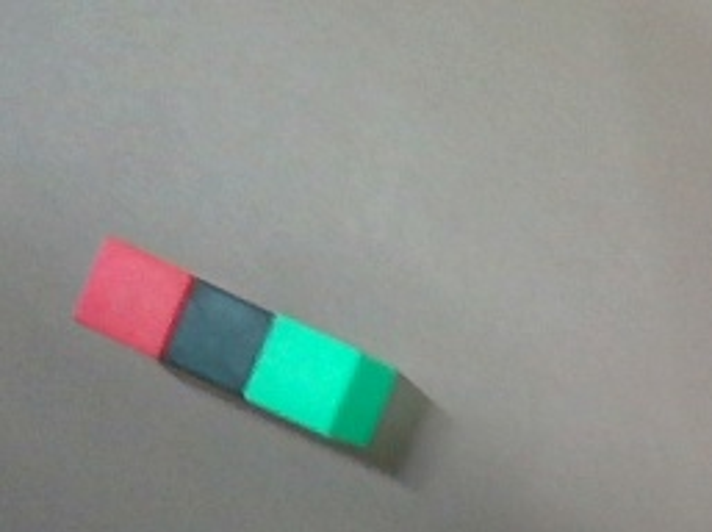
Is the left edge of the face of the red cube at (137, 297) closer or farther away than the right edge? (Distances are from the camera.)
farther away
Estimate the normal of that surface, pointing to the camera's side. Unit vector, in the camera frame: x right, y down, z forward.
(-0.37, -0.24, -0.90)
